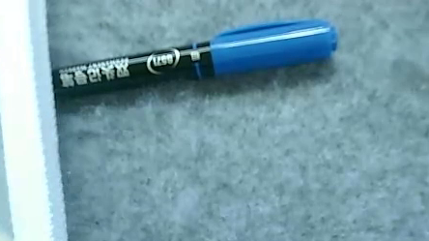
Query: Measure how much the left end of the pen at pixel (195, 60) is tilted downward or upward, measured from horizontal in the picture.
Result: 10 deg downward
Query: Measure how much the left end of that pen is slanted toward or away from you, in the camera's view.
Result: 6 deg away from me
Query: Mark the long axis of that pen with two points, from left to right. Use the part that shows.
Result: (53, 85) and (336, 34)
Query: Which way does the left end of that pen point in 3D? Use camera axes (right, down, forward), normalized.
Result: [-0.98, 0.16, 0.08]
